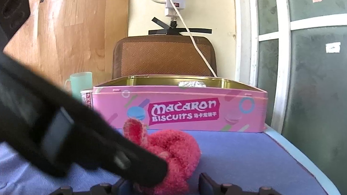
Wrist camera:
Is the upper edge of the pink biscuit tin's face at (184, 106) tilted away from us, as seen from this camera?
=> nope
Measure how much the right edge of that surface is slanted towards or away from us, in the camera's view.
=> away from us by 4 deg
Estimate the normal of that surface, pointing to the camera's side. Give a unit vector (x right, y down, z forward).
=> x=0.00, y=0.21, z=-0.98
